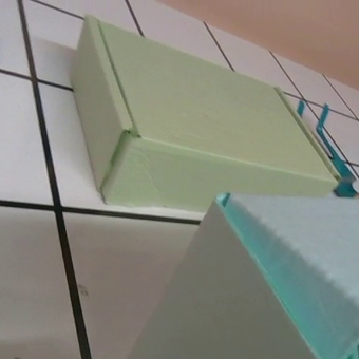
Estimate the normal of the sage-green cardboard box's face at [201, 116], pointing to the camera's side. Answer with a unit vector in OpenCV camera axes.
x=0.46, y=-0.69, z=-0.57

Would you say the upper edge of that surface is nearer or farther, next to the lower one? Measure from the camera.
Farther.

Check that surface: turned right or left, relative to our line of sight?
Right.

